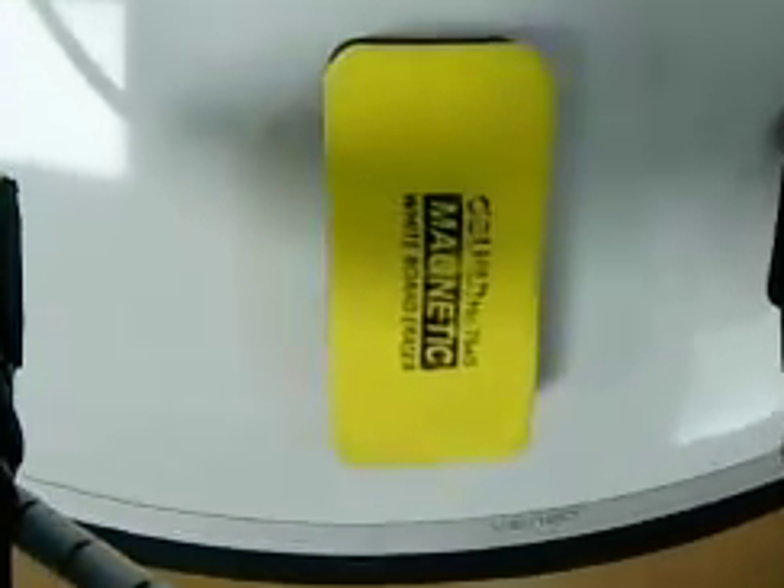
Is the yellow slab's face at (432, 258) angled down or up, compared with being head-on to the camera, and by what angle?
22° down.
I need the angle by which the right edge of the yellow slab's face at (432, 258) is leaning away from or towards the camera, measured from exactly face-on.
5° away.
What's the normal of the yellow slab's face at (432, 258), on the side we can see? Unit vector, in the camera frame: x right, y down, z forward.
[0.02, 0.42, -0.91]
